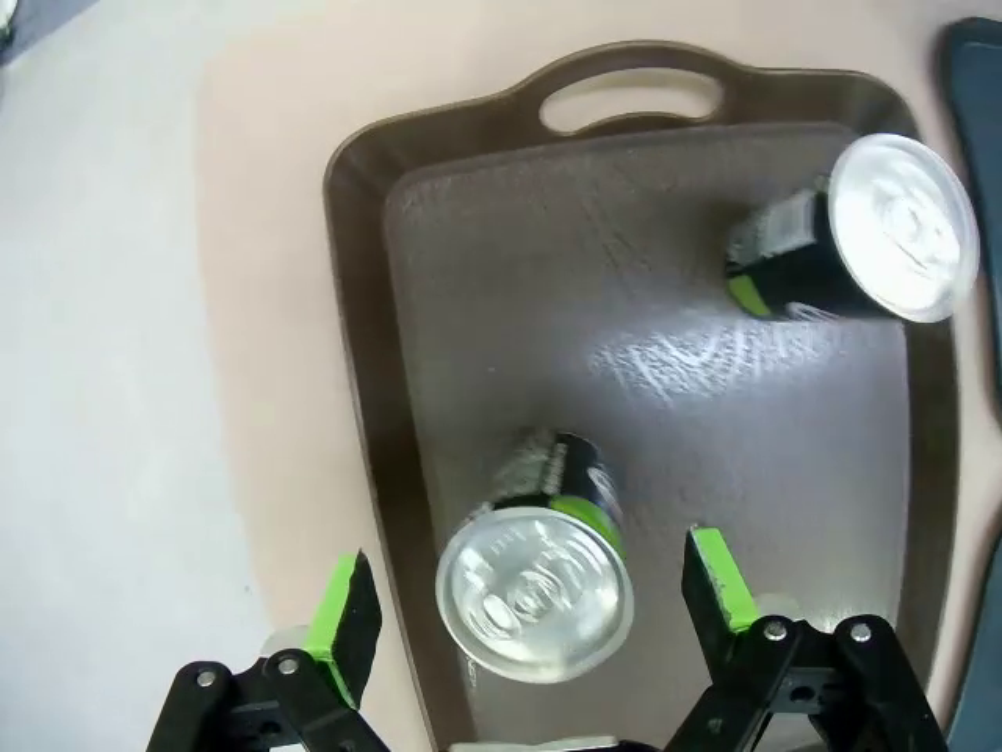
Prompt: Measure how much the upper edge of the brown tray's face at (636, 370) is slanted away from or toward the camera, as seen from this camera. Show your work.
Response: Normal (right, down, forward): (-0.12, 0.10, -0.99)
Result: 5° toward.

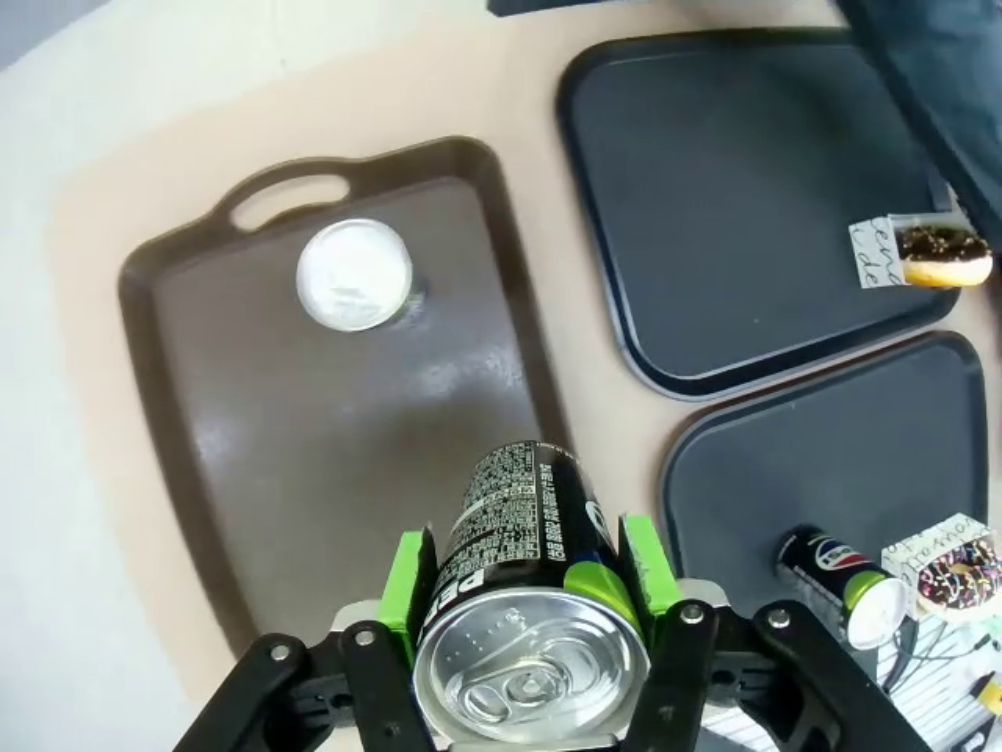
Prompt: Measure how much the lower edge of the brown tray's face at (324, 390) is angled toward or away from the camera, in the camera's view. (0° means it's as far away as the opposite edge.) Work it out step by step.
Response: Normal (right, down, forward): (0.03, 0.08, -1.00)
Result: 6° away.

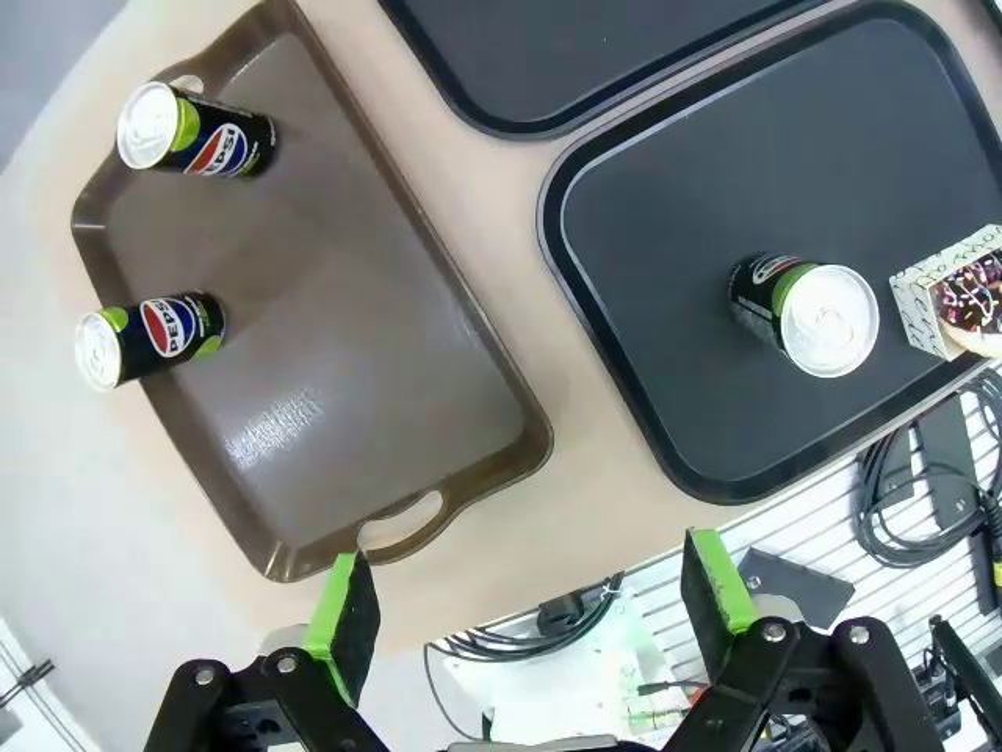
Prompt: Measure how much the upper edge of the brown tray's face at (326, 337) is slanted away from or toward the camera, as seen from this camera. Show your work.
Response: Normal (right, down, forward): (-0.18, 0.25, -0.95)
Result: 12° toward.

